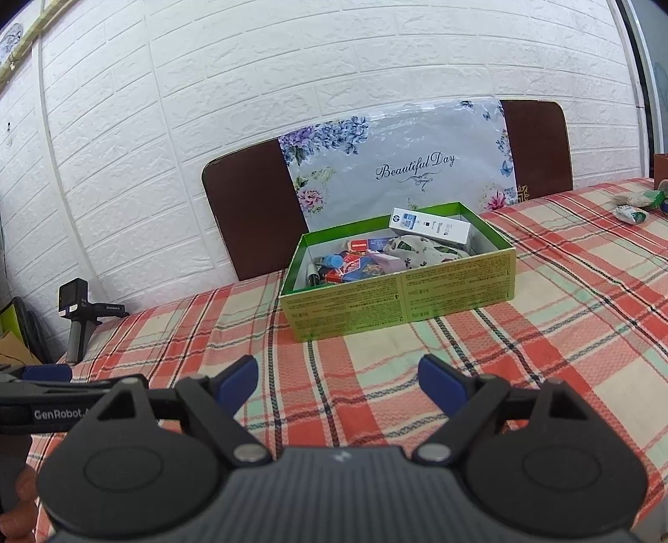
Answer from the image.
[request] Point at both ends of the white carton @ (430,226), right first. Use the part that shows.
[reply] (470,236) and (389,217)
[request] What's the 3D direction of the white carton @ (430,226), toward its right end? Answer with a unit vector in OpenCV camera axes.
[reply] x=0.85, y=0.25, z=-0.47
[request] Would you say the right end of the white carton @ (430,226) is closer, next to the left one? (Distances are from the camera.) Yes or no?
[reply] yes
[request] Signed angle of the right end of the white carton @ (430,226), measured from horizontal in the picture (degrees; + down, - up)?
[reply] 13
